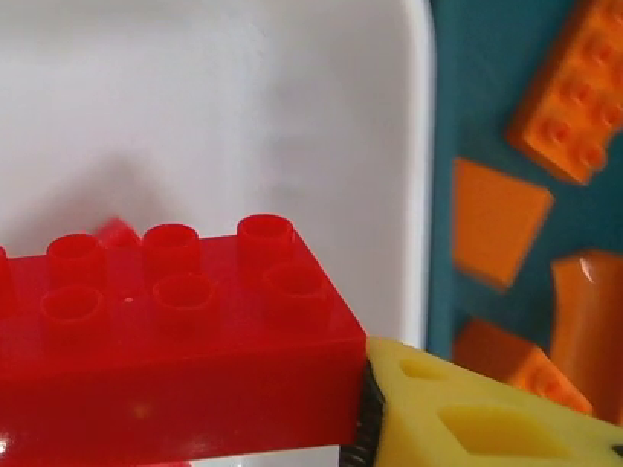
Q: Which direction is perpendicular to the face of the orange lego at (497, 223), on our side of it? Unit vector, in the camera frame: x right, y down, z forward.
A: [-0.18, -0.10, -0.98]
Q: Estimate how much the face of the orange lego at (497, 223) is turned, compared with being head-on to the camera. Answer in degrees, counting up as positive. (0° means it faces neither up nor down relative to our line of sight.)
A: 7
